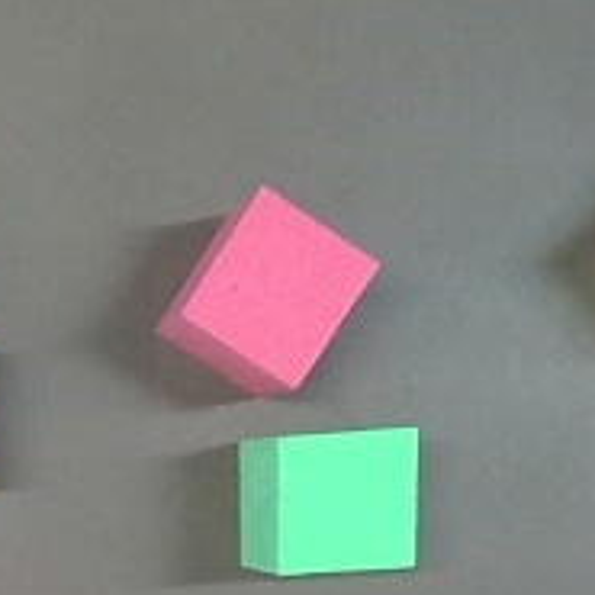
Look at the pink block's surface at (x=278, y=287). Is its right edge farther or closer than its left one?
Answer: Farther
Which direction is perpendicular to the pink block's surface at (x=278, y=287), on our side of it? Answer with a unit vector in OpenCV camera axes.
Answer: x=0.28, y=-0.12, z=-0.95
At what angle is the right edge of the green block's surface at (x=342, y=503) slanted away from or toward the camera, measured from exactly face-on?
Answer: Away by 19°
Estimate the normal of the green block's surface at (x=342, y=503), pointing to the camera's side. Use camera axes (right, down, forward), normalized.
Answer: x=0.29, y=-0.13, z=-0.95
